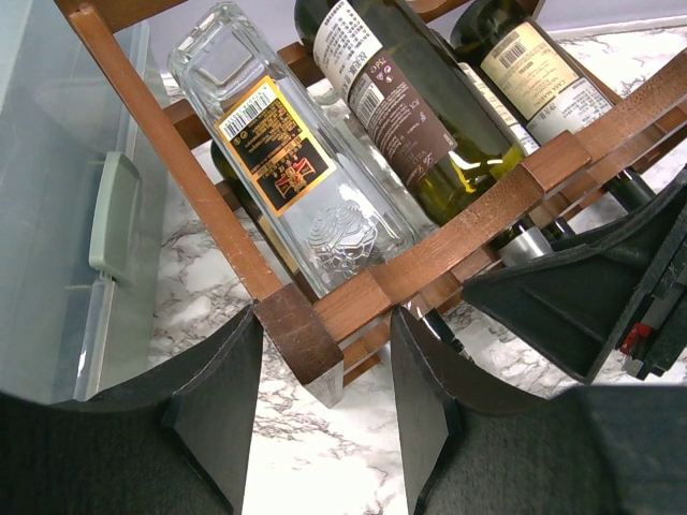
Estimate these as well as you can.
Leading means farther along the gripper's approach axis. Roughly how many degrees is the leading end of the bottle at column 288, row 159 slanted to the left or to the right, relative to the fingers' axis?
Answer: 37 degrees left
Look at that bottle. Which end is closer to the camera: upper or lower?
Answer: Lower
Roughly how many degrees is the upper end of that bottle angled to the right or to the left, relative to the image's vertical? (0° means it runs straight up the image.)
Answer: 34 degrees left
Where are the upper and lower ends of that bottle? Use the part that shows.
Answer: column 193, row 22 and column 367, row 275
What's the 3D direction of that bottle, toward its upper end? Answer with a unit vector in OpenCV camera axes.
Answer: (-0.55, -0.81, 0.19)
